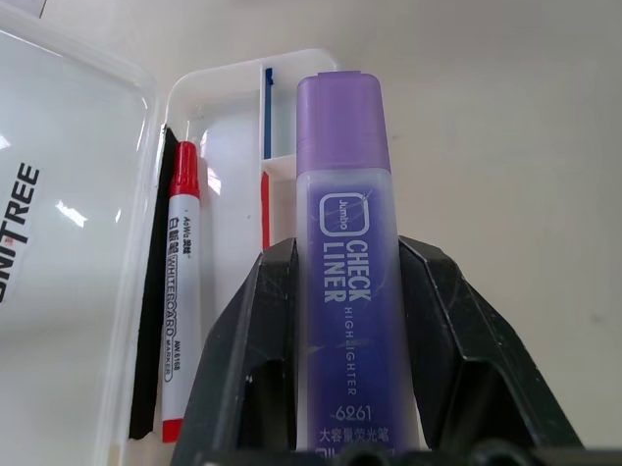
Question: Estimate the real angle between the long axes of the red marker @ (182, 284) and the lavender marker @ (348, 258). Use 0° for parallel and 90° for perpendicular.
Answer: 5 deg

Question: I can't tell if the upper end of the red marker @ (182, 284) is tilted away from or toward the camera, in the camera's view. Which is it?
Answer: away from the camera

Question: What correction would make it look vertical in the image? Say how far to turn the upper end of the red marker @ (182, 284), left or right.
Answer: turn it left by 2 deg

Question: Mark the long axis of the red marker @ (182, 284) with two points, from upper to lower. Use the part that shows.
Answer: (186, 141) and (178, 440)

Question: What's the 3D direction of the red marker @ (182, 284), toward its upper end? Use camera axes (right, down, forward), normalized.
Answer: [-0.11, -0.91, 0.41]

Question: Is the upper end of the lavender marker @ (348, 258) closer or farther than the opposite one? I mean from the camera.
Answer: farther

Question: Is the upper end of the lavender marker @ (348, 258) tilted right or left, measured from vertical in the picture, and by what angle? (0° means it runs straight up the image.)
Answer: left by 3 deg

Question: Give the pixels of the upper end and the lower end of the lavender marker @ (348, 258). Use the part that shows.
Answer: (338, 72) and (358, 456)

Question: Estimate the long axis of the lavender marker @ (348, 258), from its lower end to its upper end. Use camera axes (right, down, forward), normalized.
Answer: [-0.01, -0.92, 0.39]

